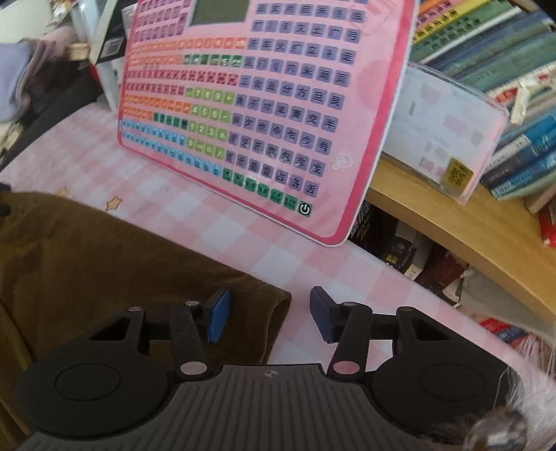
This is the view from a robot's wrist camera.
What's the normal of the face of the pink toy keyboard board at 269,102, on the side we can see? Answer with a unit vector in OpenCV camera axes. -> [-0.51, 0.31, -0.80]
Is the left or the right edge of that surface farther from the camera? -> left
